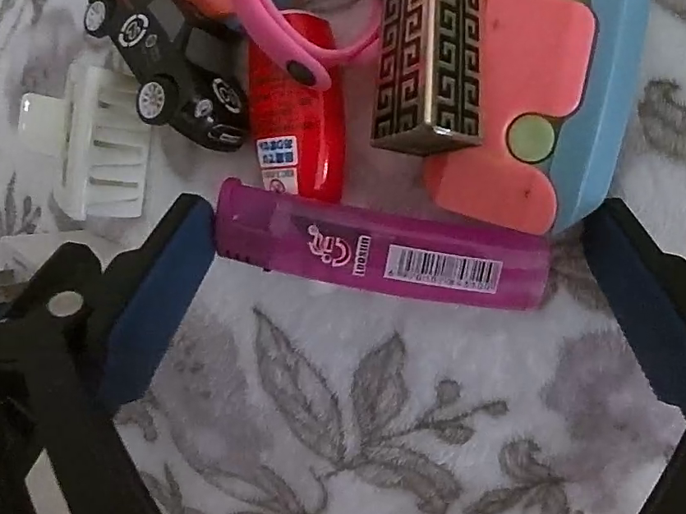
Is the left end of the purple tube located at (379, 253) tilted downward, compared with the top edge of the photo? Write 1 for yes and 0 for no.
0
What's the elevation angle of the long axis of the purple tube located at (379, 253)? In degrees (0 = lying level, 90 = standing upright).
18 degrees
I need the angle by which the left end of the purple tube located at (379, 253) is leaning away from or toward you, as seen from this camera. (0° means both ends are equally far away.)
Away by 1 degree
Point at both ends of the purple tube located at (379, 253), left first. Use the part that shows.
(214, 213) and (547, 277)
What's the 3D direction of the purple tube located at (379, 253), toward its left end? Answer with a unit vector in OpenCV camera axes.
x=-0.97, y=-0.21, z=0.09
